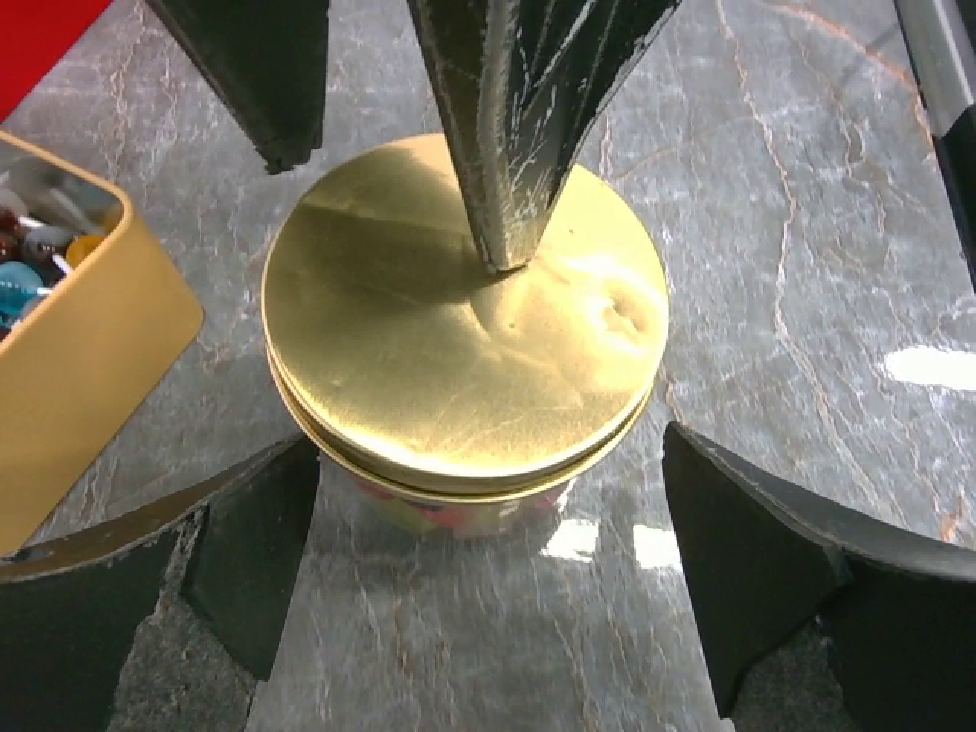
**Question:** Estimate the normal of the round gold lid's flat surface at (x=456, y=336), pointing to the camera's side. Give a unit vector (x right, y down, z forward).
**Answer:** [0.07, -0.42, -0.91]

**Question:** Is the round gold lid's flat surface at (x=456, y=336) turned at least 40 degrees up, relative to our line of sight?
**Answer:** No.

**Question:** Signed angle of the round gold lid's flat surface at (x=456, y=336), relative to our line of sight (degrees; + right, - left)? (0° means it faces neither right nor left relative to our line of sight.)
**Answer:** 2

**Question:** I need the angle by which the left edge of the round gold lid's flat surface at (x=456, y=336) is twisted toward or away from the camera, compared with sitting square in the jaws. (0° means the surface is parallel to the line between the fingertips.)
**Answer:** Toward by 5 degrees.

